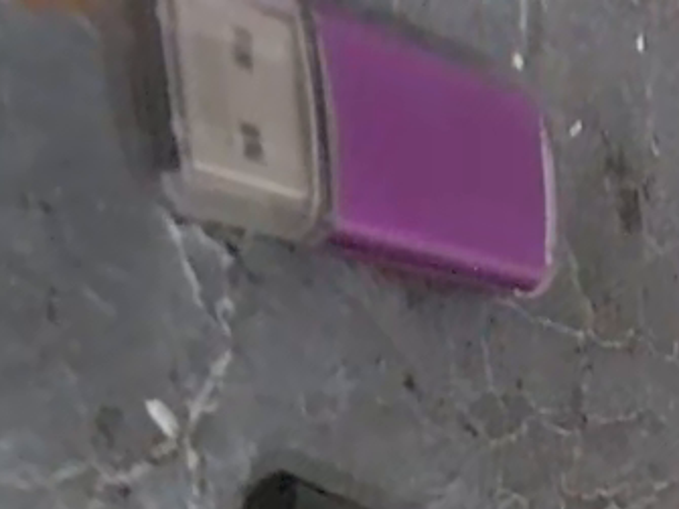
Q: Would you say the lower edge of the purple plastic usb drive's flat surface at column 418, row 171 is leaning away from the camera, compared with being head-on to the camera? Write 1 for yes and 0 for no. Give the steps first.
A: Normal (right, down, forward): (0.71, -0.08, -0.70)
Result: 0
